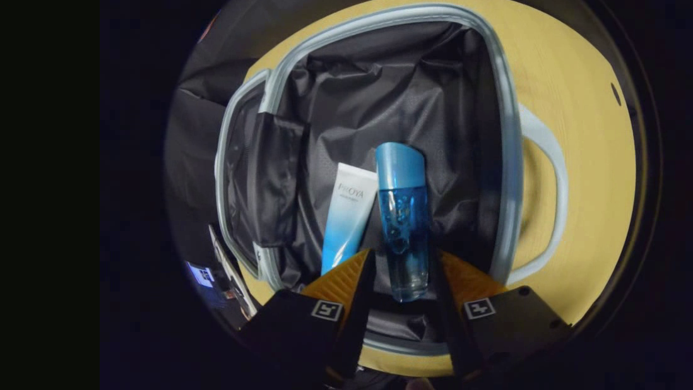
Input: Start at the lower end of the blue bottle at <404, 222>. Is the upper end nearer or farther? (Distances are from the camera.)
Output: Nearer
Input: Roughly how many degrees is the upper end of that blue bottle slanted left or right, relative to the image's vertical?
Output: 4° left
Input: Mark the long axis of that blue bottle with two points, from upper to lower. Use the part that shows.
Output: <399, 142> and <410, 301>
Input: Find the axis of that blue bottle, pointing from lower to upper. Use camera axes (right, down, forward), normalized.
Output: (-0.07, -0.99, -0.08)
